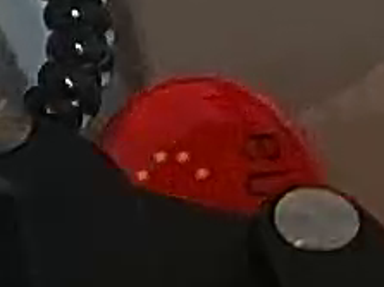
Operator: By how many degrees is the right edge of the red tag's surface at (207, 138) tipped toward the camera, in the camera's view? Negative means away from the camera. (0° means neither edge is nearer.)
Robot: -23
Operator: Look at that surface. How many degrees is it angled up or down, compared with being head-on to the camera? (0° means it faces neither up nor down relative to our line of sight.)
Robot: Up by 25°
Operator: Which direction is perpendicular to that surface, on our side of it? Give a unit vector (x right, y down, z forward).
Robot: (0.35, -0.38, -0.85)
